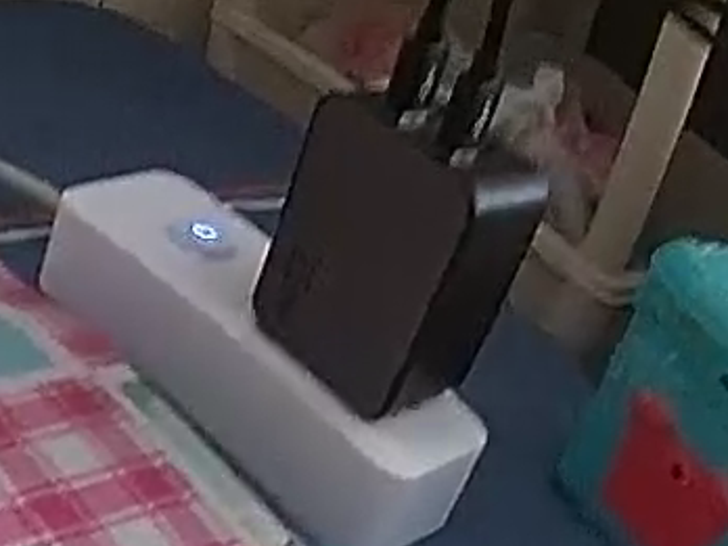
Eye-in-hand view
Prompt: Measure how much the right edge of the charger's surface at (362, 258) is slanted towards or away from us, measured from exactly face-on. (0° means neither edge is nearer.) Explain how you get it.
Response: Normal (right, down, forward): (-0.51, 0.19, -0.84)
Result: towards by 31°

